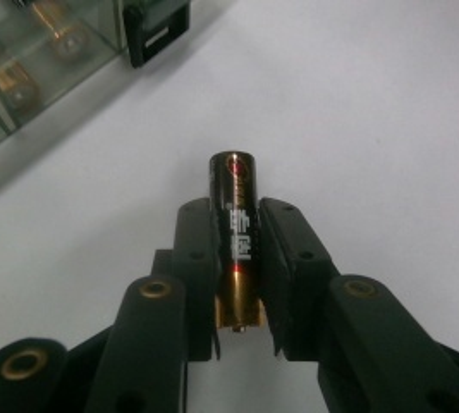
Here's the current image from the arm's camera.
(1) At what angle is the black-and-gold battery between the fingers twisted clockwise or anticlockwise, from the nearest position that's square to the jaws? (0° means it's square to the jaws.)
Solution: anticlockwise by 4°
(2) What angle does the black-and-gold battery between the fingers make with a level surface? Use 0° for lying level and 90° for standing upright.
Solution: 7°
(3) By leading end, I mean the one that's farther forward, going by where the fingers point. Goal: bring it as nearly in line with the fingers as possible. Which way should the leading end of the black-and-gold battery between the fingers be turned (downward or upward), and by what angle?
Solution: turn it down by 62°
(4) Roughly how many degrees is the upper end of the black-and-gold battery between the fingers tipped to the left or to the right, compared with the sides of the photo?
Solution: left by 4°
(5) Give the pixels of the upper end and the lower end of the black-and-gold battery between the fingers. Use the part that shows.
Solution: 230,151 and 243,331
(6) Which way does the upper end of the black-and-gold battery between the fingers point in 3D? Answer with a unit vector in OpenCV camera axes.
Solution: (-0.07, -0.98, 0.17)
